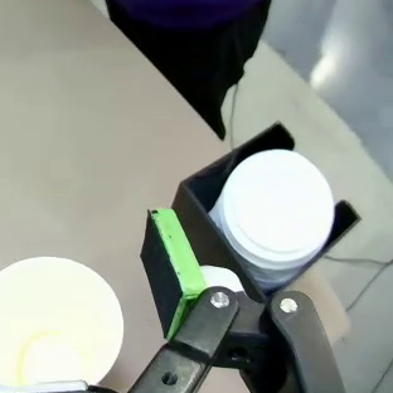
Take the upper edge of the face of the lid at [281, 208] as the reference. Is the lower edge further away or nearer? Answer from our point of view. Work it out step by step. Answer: Normal (right, down, forward): [0.16, -0.39, -0.91]
Result: Nearer.
